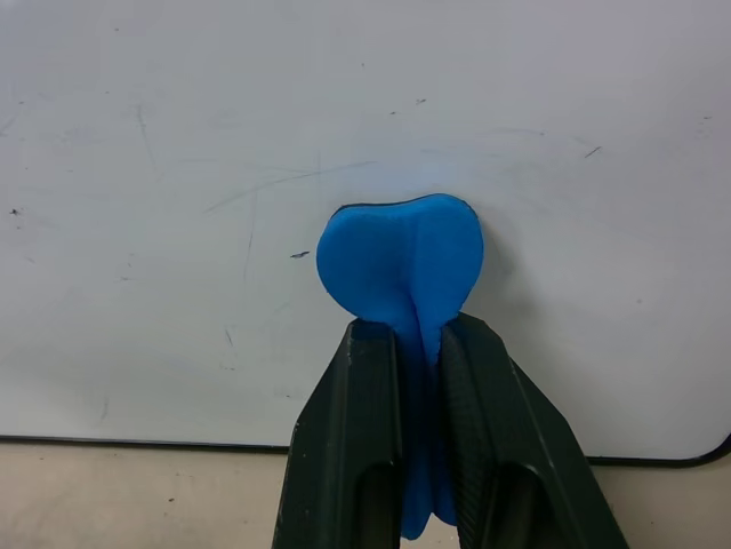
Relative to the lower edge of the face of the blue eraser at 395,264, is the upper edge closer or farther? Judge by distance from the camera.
Closer
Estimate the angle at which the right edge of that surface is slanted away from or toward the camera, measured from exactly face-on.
Away from the camera by 6 degrees
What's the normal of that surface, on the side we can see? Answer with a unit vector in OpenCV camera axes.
[0.04, 0.21, -0.98]
